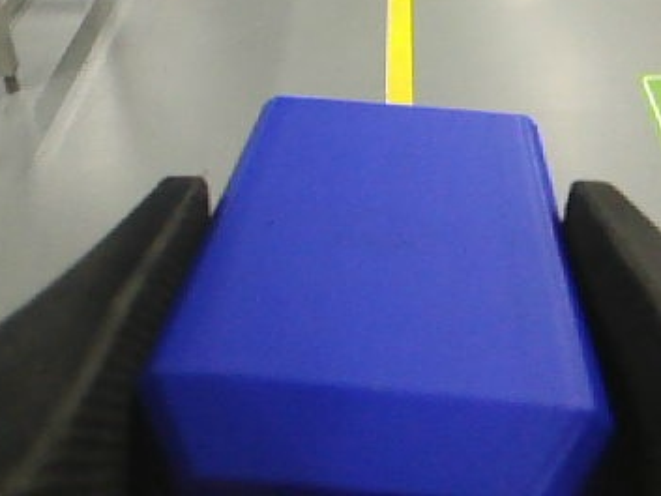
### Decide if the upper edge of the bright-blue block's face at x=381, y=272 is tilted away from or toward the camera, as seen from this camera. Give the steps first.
Normal (right, down, forward): x=-0.02, y=-0.81, z=-0.59
Result: away from the camera

